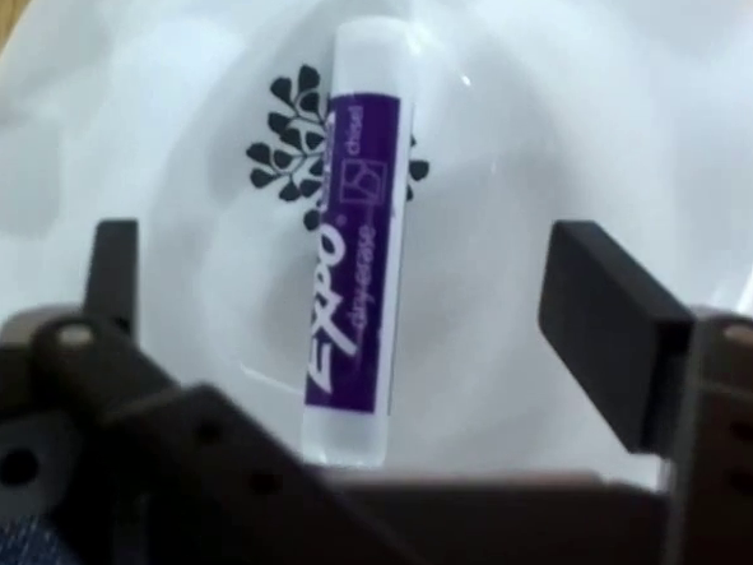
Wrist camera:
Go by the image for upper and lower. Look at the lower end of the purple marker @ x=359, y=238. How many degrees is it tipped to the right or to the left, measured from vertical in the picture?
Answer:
to the left by 3°
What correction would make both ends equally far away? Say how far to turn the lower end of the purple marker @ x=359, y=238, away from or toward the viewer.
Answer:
turn it away from the viewer by 5°
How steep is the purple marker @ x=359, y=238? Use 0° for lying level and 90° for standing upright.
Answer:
26°
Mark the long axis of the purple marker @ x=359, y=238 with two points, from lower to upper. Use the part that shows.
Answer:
x=346, y=467 and x=373, y=17
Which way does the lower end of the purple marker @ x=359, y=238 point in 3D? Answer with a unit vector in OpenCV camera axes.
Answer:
x=-0.07, y=1.00, z=-0.04
